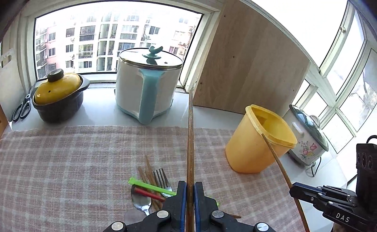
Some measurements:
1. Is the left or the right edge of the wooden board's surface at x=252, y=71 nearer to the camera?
Left
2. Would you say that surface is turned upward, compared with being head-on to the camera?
Nope
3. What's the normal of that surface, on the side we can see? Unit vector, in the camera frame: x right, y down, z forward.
x=0.27, y=0.51, z=-0.81
